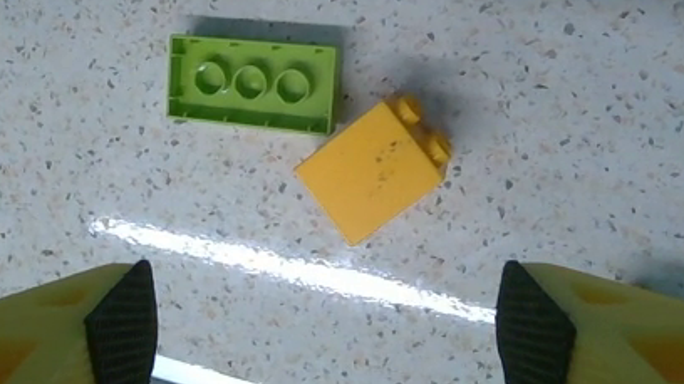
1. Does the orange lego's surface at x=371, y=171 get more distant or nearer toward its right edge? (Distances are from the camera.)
nearer
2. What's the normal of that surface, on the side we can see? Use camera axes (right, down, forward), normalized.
x=-0.22, y=0.23, z=-0.95
